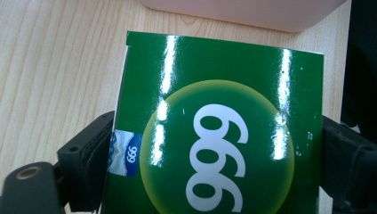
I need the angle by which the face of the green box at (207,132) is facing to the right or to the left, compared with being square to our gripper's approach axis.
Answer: 1 deg left
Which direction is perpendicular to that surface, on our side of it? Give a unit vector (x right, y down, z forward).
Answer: [-0.01, -0.08, -1.00]
